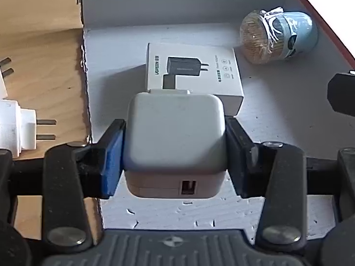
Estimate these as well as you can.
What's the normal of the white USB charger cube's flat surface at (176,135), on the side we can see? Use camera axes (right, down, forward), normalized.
[0.01, -0.56, -0.83]
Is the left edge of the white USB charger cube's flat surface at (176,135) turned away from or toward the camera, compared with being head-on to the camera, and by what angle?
0 degrees
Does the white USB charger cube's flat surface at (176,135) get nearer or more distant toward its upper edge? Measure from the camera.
more distant
